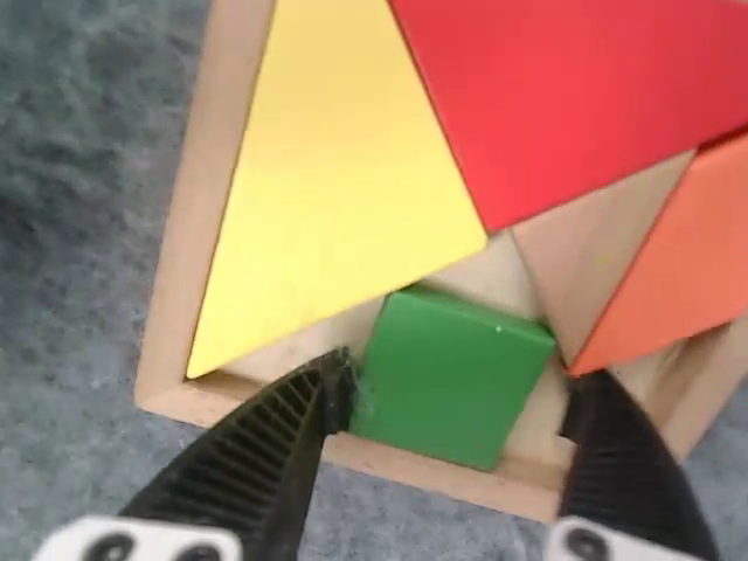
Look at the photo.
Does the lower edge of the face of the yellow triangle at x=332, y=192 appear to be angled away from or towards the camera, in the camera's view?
away from the camera
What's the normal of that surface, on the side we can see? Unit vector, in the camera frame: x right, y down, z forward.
[-0.06, 0.39, -0.92]
